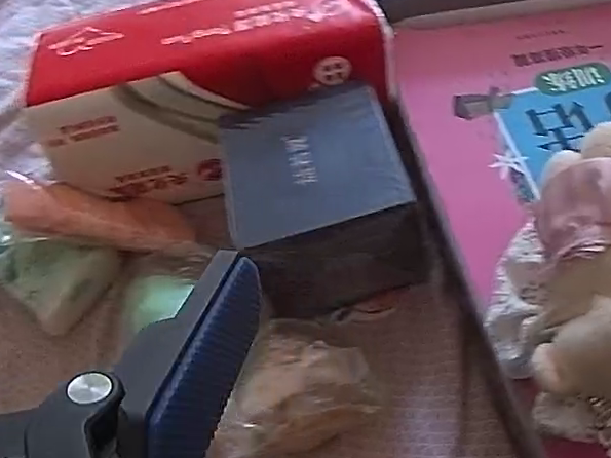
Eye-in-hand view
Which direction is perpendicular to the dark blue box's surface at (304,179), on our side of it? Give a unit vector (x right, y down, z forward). [-0.20, -0.52, -0.83]
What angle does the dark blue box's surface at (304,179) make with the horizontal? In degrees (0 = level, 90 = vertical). 6°
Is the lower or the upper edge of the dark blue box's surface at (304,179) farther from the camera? the upper edge
